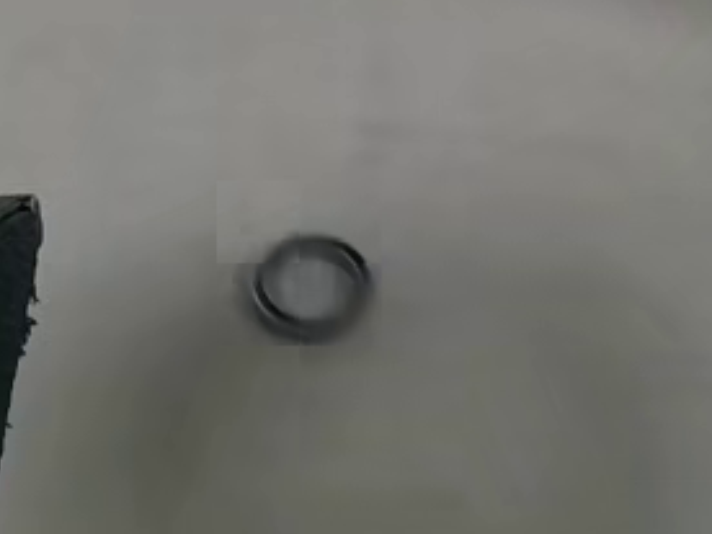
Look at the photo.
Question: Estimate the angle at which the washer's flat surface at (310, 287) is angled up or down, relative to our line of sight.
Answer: 35° up

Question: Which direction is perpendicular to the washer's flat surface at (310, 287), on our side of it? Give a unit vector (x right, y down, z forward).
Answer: (0.01, -0.60, -0.80)

